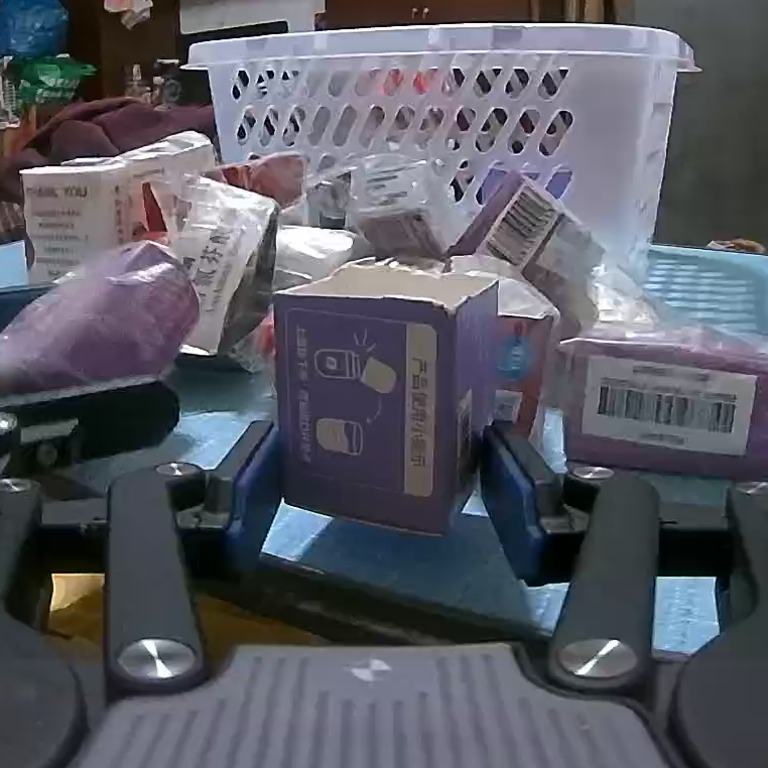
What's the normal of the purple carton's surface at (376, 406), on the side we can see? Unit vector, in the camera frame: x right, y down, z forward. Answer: (-0.34, 0.16, -0.93)
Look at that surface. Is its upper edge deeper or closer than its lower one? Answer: Closer.
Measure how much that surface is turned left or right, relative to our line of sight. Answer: Left by 21 deg.
